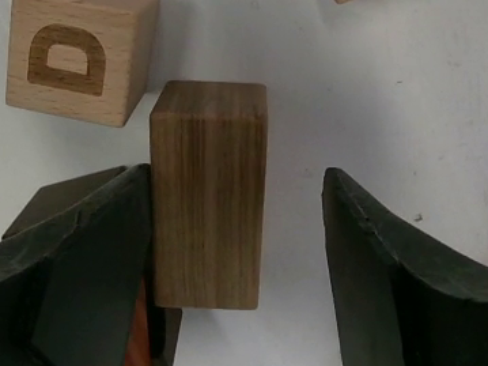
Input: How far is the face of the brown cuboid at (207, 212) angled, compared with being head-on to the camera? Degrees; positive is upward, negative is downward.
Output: -33
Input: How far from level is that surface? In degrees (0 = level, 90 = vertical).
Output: 2°
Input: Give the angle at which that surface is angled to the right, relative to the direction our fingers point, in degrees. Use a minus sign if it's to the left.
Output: 0
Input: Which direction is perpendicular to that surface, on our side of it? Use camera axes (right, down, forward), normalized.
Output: [-0.03, 0.49, -0.87]
